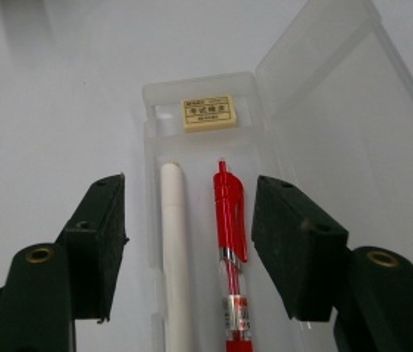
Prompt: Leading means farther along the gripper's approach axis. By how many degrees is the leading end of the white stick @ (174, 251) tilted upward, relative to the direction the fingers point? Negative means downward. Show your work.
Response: Ends: upper (170, 163); lower (179, 351)
Axis, lower to upper (right, down, forward): [-0.09, -0.90, 0.43]
Fingers: [-0.15, -0.29, 0.94]
Result: 47

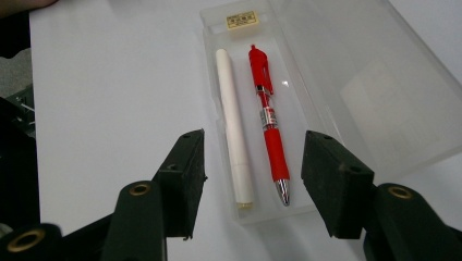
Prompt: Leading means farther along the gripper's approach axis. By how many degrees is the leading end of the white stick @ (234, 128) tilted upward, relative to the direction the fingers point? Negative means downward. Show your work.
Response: Ends: upper (221, 49); lower (246, 207)
Axis, lower to upper (right, down, forward): [-0.13, -0.86, 0.50]
Fingers: [-0.01, -0.29, 0.96]
Result: 43

